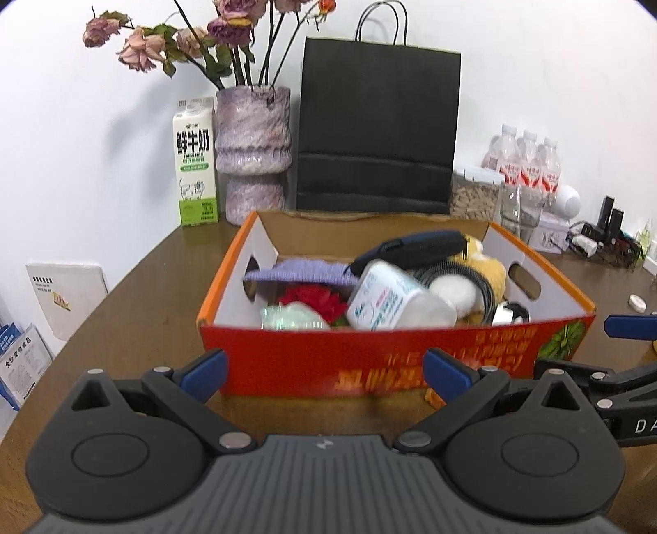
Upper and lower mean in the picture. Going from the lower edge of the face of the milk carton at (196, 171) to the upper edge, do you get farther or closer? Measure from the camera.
closer

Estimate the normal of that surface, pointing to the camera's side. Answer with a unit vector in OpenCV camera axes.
[0.25, 0.44, -0.86]

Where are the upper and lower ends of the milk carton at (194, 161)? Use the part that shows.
(190, 99) and (201, 224)

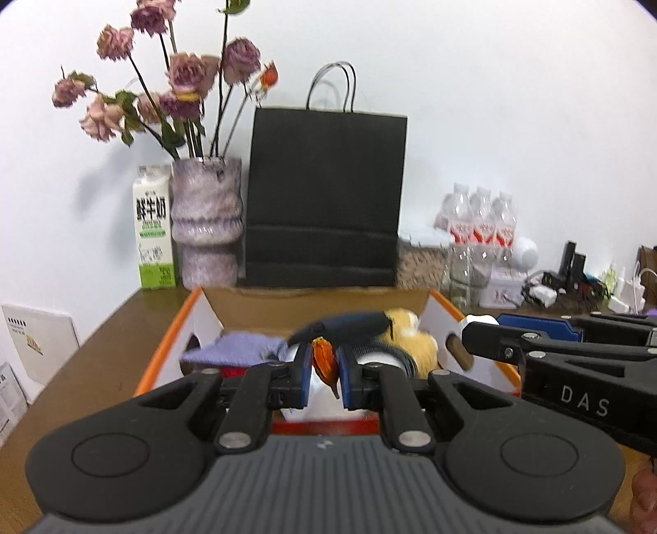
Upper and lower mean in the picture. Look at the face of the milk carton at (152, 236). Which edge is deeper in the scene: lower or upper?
the lower edge

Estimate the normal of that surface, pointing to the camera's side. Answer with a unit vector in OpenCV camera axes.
[0.32, 0.31, -0.89]

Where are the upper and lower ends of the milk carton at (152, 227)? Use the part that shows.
(152, 165) and (158, 288)

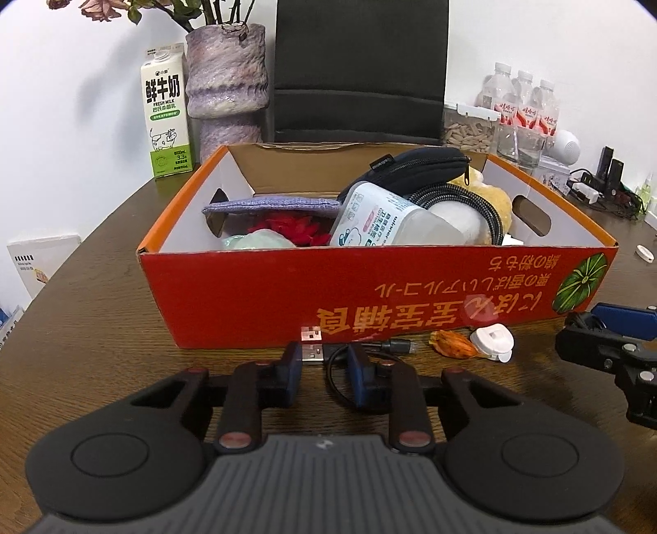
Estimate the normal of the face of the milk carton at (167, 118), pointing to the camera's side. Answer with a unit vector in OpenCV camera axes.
[0.29, 0.54, -0.79]

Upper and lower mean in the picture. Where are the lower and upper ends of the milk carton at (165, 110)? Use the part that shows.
(174, 174) and (161, 46)

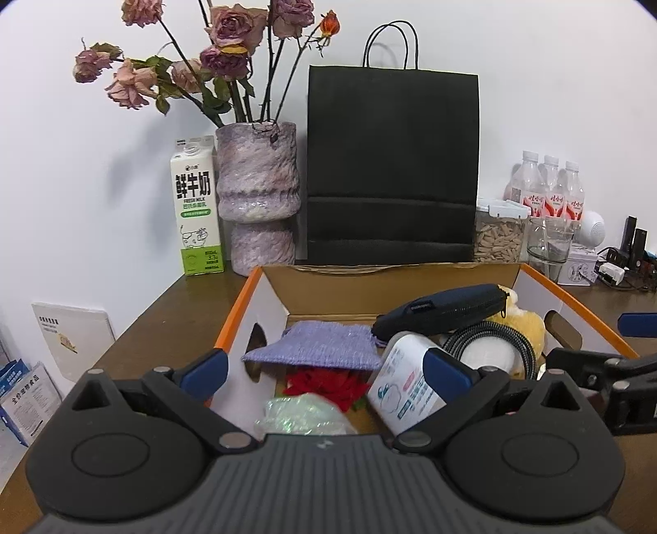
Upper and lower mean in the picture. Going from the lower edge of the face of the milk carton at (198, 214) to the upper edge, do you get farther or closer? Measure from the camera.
closer

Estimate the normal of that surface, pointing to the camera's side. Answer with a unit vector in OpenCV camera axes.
[0.21, 0.34, -0.92]

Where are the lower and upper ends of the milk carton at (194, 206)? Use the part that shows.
(205, 274) and (188, 138)

